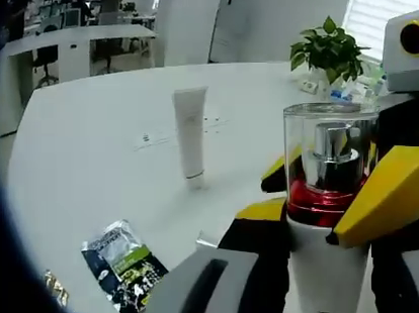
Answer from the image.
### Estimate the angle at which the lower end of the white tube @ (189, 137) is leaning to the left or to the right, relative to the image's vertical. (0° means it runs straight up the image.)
2° right

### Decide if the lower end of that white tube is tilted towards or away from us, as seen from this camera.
Away

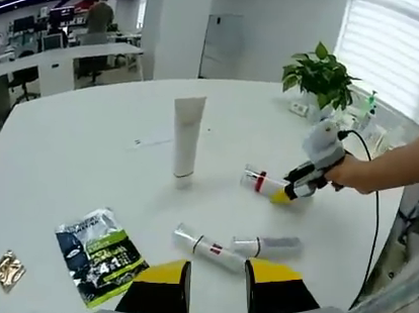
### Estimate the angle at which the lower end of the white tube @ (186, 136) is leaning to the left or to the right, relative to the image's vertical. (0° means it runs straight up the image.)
5° left

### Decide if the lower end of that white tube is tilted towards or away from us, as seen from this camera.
Away

